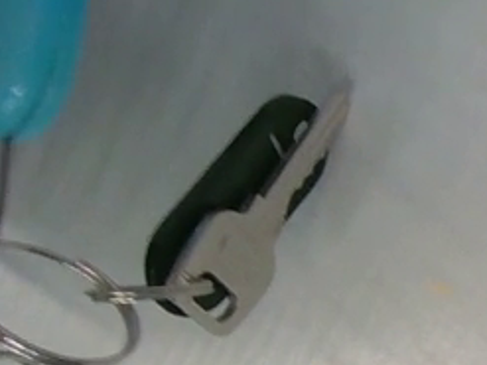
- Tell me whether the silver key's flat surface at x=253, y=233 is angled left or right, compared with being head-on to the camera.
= Right
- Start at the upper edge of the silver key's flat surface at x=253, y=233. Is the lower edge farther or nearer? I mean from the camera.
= Farther
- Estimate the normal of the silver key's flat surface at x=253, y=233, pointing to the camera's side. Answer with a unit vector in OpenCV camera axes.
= (0.79, 0.30, -0.54)
